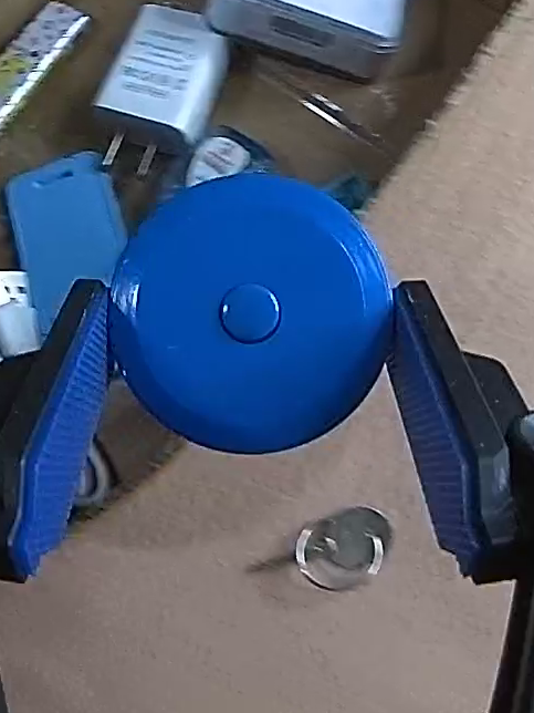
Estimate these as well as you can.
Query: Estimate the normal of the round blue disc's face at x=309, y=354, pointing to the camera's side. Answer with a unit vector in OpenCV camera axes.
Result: [-0.01, 0.09, -1.00]
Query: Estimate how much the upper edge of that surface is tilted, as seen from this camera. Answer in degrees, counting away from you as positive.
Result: -5
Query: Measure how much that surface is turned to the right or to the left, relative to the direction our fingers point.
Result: 3 degrees left
